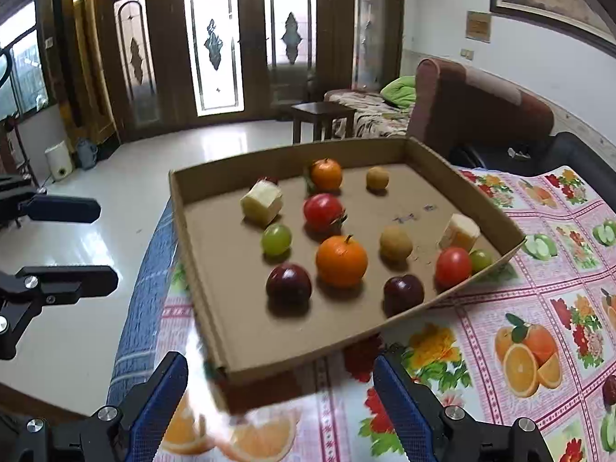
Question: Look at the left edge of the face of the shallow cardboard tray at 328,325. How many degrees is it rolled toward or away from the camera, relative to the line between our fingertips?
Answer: 0 degrees

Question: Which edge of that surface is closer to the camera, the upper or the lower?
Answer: The lower edge

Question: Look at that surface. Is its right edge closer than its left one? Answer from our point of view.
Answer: No

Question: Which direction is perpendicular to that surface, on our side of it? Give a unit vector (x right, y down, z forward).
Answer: (0.07, -0.75, -0.65)

